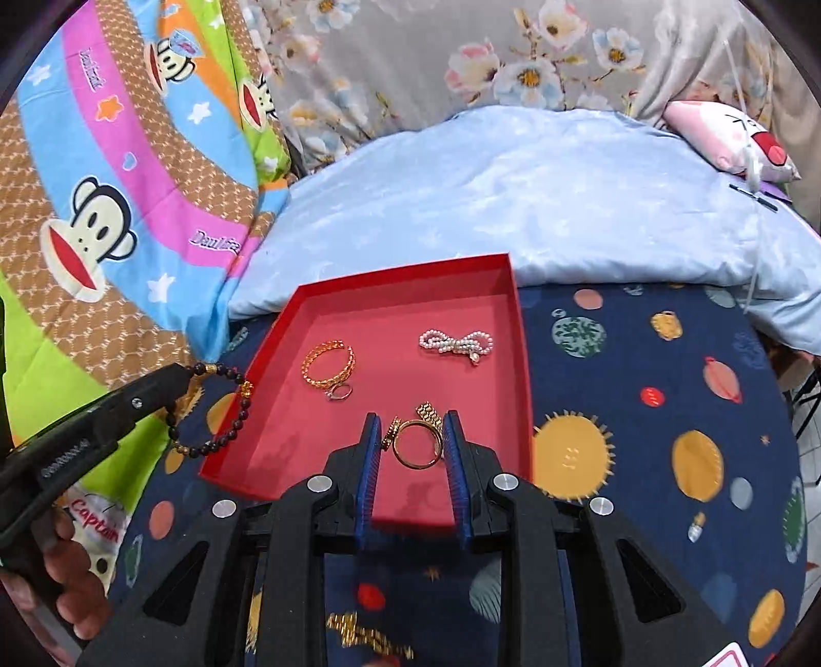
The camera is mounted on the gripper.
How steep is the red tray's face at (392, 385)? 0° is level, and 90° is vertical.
1°

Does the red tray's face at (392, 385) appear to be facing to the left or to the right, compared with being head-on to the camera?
Left

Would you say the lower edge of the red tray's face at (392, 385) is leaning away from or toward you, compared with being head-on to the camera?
Toward

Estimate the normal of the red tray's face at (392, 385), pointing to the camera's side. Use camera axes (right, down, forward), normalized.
[-0.26, -0.70, -0.67]

